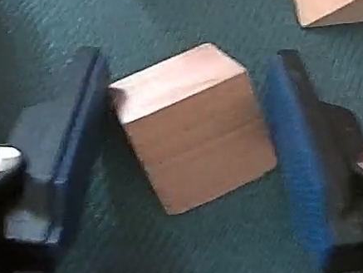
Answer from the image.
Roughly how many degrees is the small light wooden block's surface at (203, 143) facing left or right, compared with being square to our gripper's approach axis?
Right by 16 degrees.

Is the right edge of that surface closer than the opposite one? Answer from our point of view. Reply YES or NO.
NO

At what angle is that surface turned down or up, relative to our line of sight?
Down by 25 degrees.

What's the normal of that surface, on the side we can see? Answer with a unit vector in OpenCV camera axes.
x=0.26, y=0.39, z=-0.88

